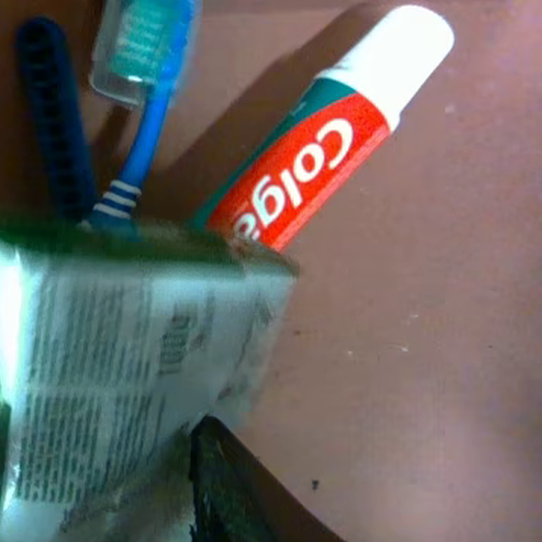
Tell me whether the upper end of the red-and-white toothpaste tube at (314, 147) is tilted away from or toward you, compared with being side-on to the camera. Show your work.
Ends: upper (436, 14); lower (221, 250)
Axis, lower to upper (right, down, forward): [0.64, -0.75, 0.19]
Result: Away
